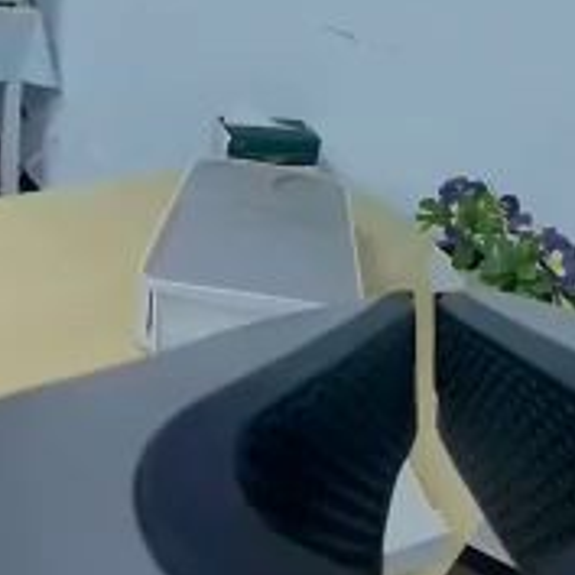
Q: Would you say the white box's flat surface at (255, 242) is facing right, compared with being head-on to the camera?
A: Yes.
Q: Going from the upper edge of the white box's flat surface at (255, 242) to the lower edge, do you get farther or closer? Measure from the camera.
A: Closer.
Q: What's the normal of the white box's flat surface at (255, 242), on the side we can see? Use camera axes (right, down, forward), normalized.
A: x=0.16, y=-0.76, z=-0.64
